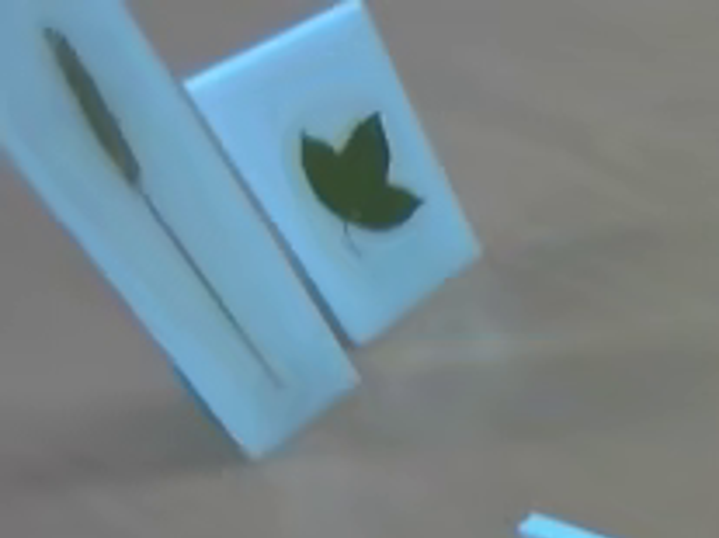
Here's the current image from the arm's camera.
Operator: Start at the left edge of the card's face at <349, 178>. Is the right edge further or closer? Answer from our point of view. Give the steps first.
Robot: Normal (right, down, forward): (0.56, 0.26, -0.79)
Result: further
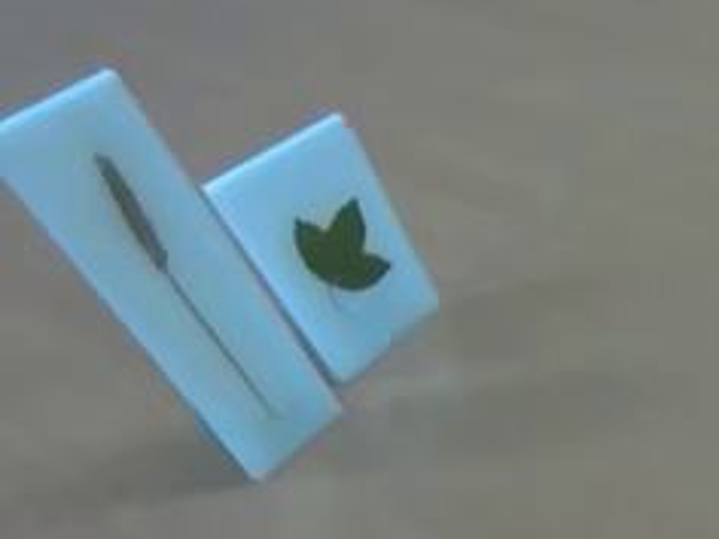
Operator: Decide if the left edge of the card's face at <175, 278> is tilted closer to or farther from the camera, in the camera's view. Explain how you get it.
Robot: Normal (right, down, forward): (0.51, 0.16, -0.85)
Result: closer
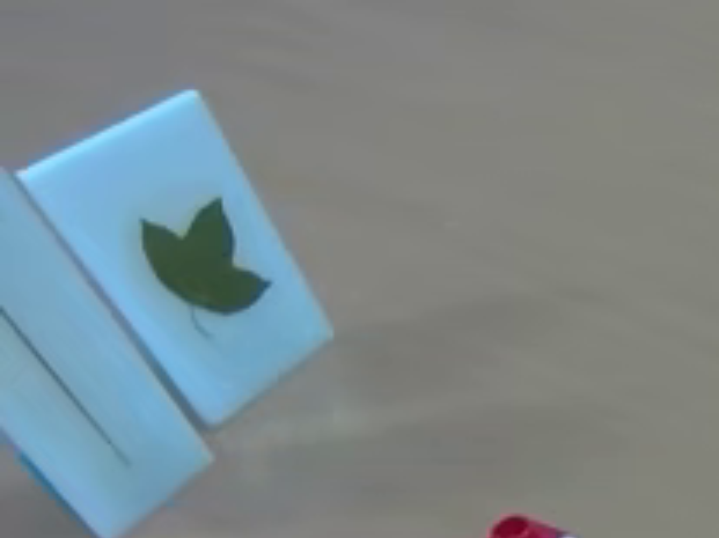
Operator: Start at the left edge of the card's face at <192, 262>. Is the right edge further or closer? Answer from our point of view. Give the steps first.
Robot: Normal (right, down, forward): (0.63, 0.18, -0.76)
Result: further
